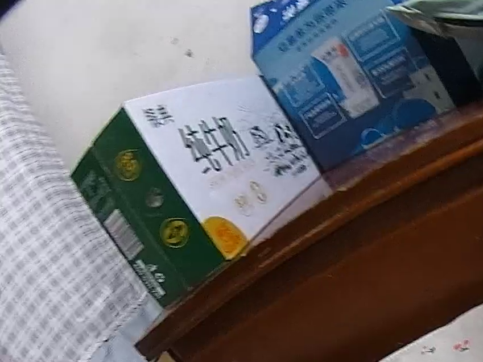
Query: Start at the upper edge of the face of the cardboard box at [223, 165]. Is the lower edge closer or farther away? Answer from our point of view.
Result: closer
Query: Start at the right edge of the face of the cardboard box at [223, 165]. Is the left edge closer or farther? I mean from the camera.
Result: closer
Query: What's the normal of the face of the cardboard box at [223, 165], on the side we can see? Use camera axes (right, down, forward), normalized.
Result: x=0.70, y=-0.50, z=-0.51
